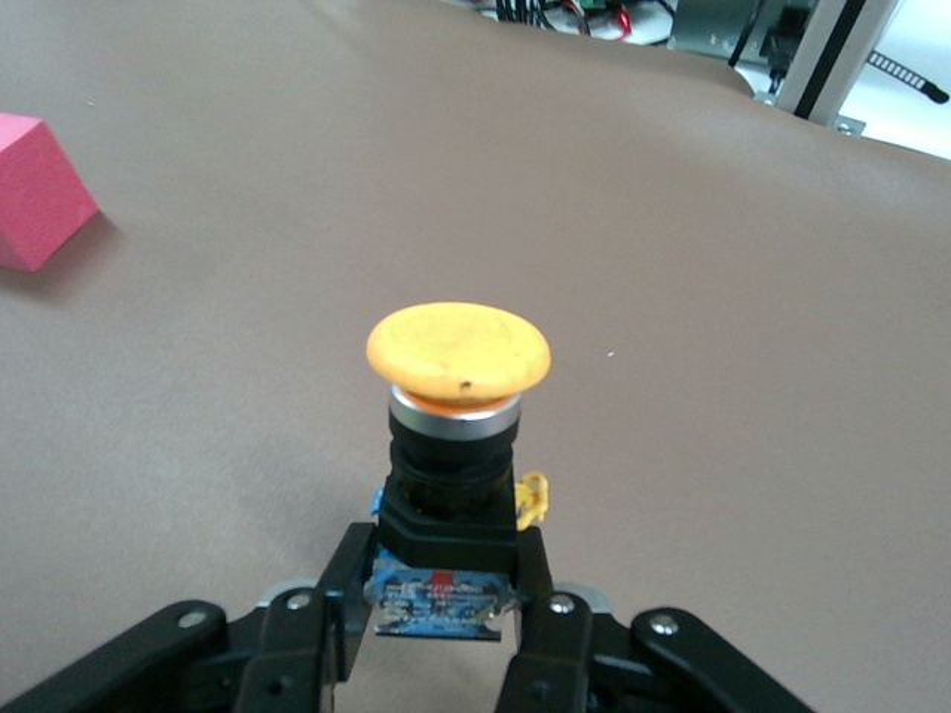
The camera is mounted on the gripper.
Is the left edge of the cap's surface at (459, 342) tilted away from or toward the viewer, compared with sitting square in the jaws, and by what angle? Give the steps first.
Normal (right, down, forward): [0.04, -0.84, -0.54]
Line between the fingertips: [1.00, -0.02, -0.01]
Result: 3 degrees toward

